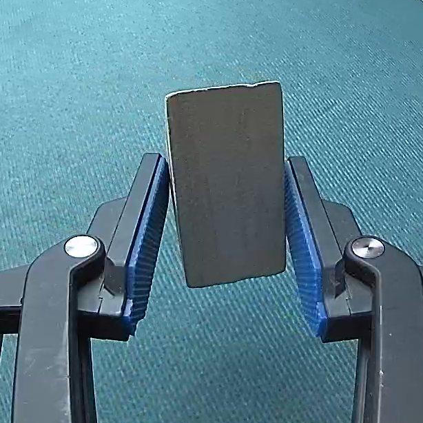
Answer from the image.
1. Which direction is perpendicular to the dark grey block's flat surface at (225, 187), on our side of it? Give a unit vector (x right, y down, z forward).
(0.13, 0.45, -0.89)
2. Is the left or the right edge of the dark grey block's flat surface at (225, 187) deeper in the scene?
Right
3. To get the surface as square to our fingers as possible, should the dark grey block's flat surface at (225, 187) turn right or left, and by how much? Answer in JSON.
{"turn": "left", "degrees": 8}
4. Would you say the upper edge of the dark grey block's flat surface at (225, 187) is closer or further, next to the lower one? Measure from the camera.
Closer
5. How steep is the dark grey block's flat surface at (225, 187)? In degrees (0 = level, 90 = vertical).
53°
